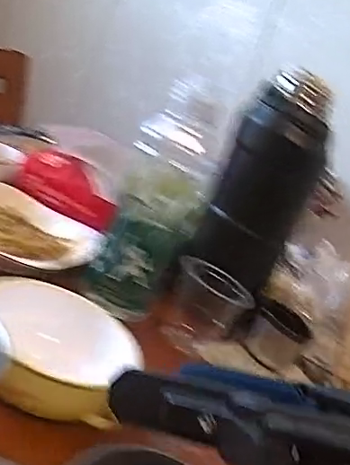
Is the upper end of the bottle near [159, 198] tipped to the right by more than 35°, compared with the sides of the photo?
No.
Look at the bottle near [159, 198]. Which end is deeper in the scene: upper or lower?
The lower end.
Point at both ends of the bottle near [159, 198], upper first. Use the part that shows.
[198, 82] and [113, 315]
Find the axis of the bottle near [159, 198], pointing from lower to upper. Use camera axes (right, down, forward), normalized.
(0.40, -0.90, -0.20)
